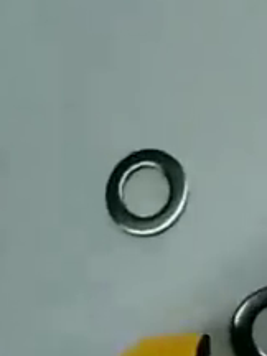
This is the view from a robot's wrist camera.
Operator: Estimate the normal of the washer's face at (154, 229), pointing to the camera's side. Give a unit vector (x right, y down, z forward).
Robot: (-0.37, -0.27, -0.89)
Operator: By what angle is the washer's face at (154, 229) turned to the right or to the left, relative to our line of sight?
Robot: To the left by 19 degrees.
